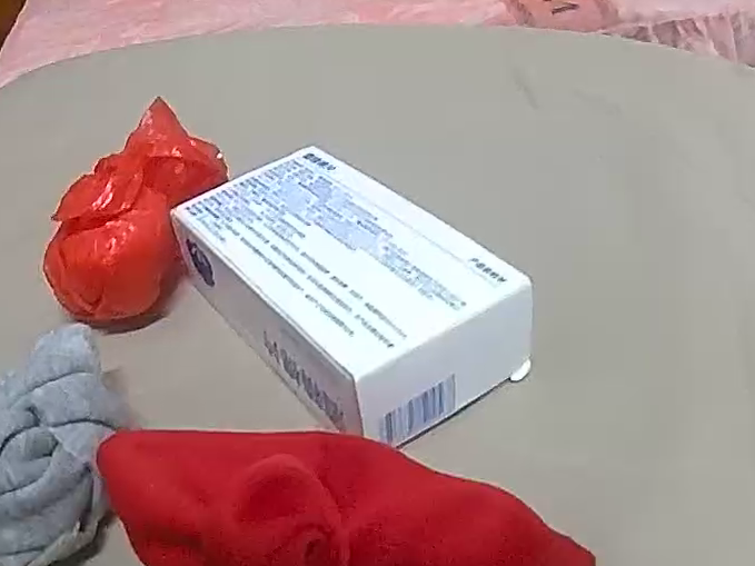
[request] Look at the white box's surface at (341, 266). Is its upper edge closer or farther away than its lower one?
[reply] Farther away
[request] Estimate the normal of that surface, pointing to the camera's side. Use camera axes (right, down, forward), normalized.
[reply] x=-0.09, y=-0.77, z=-0.63
